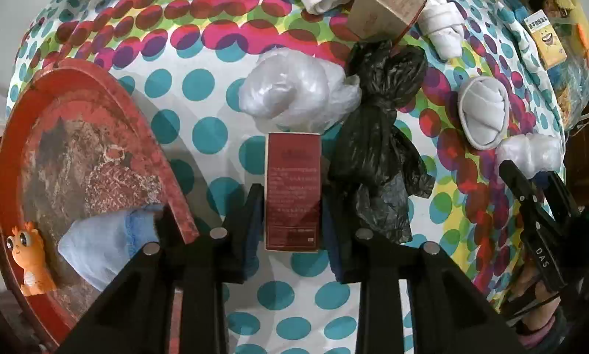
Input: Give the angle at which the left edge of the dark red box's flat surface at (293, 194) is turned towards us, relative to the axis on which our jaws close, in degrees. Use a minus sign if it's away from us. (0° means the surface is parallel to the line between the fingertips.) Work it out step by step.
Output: Normal (right, down, forward): x=0.05, y=-0.02, z=-1.00
Line between the fingertips: x=1.00, y=0.00, z=0.03
Result: 1
